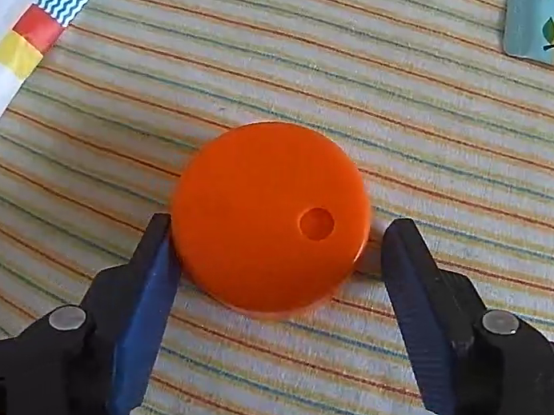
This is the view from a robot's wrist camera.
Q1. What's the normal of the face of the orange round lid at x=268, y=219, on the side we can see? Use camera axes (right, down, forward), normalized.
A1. x=-0.04, y=-0.17, z=-0.98

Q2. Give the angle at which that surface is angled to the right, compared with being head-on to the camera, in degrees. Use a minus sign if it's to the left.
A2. -4

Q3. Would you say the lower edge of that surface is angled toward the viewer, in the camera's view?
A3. Yep

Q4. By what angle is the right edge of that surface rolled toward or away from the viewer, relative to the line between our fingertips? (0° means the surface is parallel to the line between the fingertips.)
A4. 3 degrees toward

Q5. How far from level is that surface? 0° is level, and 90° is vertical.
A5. 4 degrees

